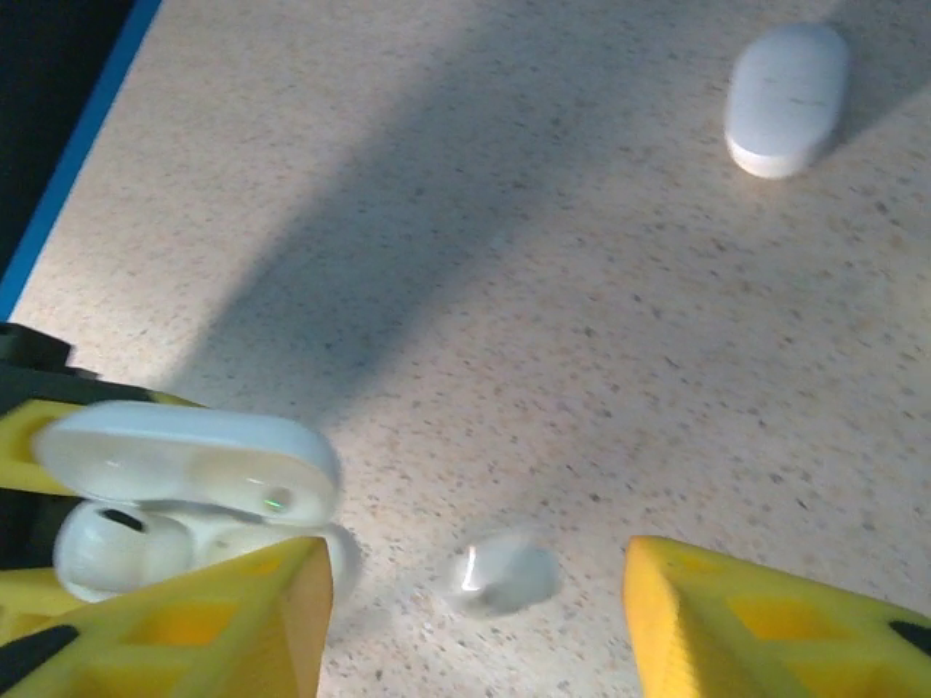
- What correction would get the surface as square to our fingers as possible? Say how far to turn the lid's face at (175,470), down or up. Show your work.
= Normal (right, down, forward): [-0.14, 0.49, -0.86]
Fingers: [0.01, -0.43, 0.90]
Result: turn it 4 deg up
